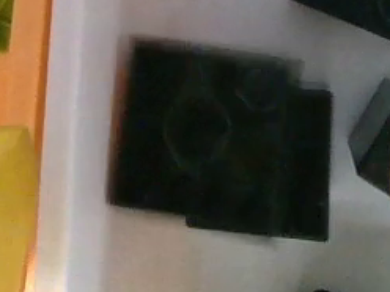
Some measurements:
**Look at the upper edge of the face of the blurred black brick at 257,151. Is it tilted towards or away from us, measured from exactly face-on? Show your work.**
Normal (right, down, forward): [-0.14, 0.24, -0.96]
Result: towards

